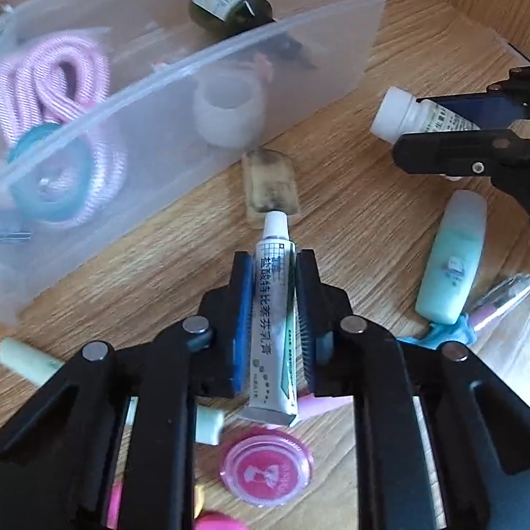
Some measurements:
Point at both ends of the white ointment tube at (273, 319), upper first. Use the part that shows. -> (277, 210) and (269, 425)
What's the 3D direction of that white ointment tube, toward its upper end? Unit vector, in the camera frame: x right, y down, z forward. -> (0.05, -0.87, 0.49)
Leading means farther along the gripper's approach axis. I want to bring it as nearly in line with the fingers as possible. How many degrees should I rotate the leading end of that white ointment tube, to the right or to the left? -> turn it left by 2 degrees
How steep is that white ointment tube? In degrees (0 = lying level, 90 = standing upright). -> 11 degrees
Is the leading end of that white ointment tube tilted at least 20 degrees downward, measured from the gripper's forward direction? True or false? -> false
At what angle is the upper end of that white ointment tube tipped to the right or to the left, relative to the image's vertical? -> right by 2 degrees
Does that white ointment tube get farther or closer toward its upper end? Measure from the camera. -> farther
